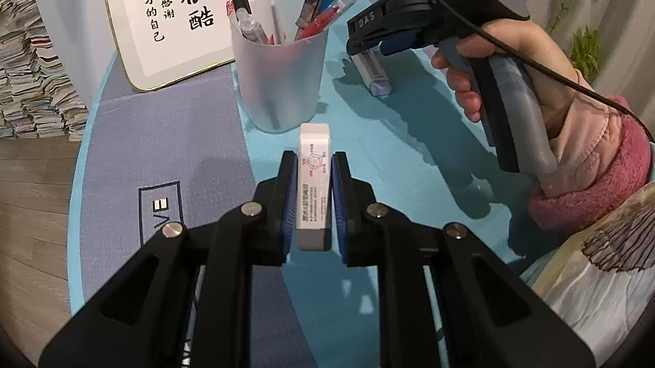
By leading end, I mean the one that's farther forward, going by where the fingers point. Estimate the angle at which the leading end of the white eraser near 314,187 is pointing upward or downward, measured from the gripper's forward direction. 54 deg upward
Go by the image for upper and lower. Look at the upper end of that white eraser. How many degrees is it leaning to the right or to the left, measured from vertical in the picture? 1 deg to the right
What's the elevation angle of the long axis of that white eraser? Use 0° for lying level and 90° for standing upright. 25 deg
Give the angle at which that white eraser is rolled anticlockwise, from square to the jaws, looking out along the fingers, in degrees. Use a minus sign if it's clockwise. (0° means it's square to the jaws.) -1
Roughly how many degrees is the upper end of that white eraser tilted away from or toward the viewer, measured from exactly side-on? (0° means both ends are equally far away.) 0 deg
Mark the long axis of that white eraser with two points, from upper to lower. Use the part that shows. 315,122 and 314,251
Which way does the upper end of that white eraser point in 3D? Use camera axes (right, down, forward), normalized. [0.01, -1.00, 0.01]
